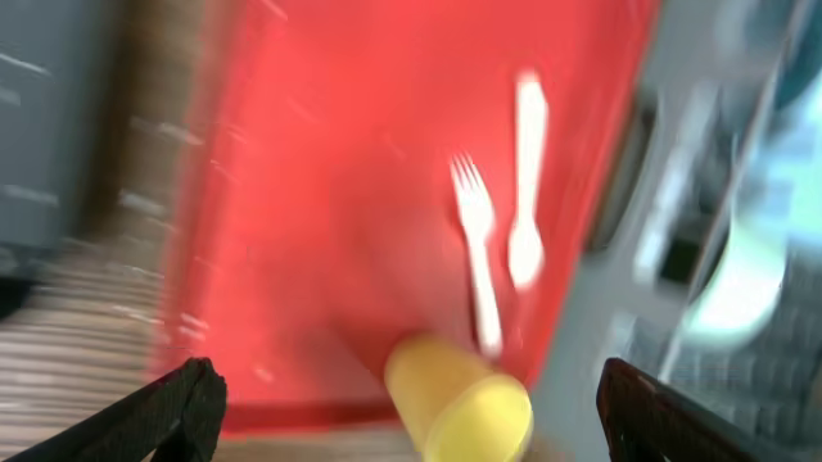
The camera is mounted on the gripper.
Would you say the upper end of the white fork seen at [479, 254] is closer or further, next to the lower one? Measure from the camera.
closer

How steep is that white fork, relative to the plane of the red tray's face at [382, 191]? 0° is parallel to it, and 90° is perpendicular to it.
1°

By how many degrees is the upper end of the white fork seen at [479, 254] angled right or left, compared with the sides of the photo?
left by 6°

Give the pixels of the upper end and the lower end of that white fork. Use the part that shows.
[468, 153] and [491, 357]

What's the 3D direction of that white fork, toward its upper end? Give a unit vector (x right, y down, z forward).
x=-0.16, y=-0.93, z=-0.33

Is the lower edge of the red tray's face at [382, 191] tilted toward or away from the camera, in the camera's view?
away

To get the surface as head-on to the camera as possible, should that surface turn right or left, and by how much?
turn it left by 23°

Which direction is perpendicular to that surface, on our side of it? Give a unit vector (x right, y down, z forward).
x=0.44, y=0.23, z=-0.87

